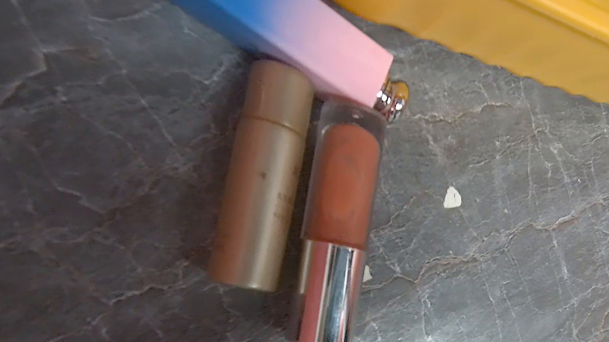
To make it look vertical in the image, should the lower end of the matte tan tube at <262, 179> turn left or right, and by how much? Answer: Turn it right by 11 degrees
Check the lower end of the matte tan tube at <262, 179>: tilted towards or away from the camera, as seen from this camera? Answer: Towards
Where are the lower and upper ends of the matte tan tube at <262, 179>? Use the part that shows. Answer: <242, 288> and <285, 64>
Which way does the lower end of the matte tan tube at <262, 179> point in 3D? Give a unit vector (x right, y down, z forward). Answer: x=-0.23, y=0.96, z=-0.18
